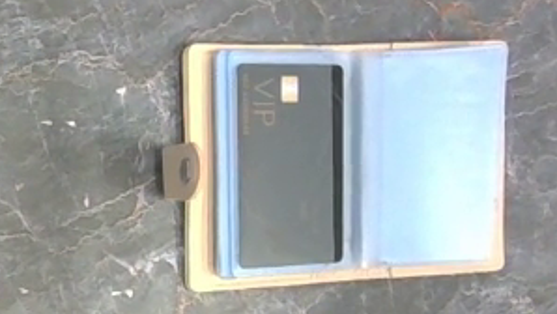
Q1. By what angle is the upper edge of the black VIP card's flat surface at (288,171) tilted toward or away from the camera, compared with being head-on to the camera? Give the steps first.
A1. Normal (right, down, forward): [0.61, -0.06, -0.79]
Result: 3 degrees away

